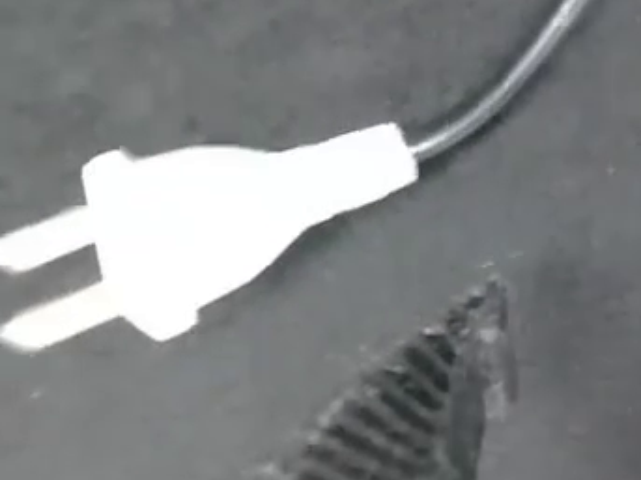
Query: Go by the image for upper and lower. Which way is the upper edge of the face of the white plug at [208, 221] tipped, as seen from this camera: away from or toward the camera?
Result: toward
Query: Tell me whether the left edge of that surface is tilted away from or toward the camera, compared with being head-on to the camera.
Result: away
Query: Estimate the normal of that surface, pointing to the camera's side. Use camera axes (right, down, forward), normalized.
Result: x=-0.08, y=0.41, z=-0.91
